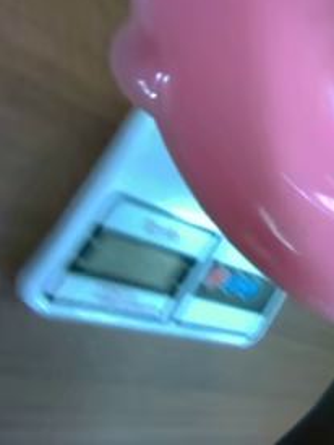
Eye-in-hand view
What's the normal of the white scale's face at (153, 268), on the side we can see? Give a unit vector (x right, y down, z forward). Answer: [0.49, 0.39, -0.78]
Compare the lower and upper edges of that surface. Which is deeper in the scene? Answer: The lower edge
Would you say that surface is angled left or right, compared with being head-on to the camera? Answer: Right
